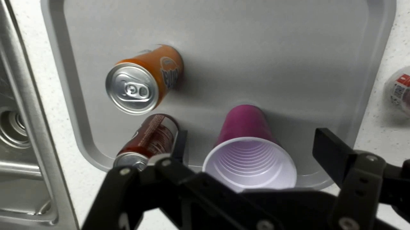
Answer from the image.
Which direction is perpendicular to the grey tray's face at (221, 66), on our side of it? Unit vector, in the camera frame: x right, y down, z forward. x=-0.13, y=0.42, z=-0.90
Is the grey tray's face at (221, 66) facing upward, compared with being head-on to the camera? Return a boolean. False
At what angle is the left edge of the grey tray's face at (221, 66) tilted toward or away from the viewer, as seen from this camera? Away by 4 degrees
